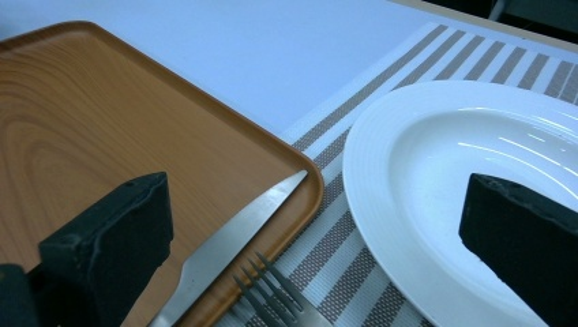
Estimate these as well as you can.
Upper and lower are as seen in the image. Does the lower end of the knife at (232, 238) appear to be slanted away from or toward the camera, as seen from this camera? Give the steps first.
Ends: lower (150, 326); upper (300, 167)
Axis, upper to lower (right, down, forward): [-0.61, 0.61, -0.51]
Result: toward
